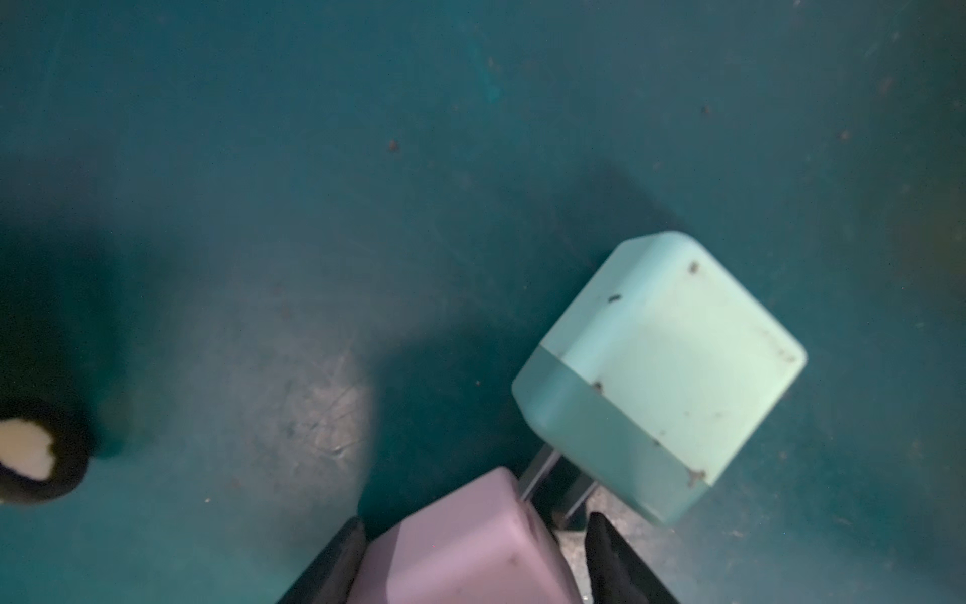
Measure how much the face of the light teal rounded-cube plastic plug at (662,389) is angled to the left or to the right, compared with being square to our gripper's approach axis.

To the right by 2°

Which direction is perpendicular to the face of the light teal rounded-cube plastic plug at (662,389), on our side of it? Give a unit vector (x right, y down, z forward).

(0.04, 0.08, -1.00)

